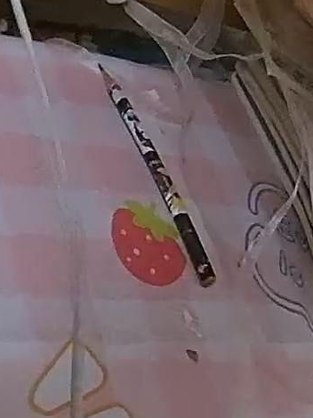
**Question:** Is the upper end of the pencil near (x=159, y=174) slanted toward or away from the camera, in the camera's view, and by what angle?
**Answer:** 32° away from the camera

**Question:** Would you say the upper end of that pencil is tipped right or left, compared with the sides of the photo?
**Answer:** Left

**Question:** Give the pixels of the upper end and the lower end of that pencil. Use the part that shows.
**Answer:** (x=99, y=67) and (x=210, y=285)

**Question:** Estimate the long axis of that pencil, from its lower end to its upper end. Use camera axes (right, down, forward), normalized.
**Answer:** (-0.40, -0.78, 0.48)

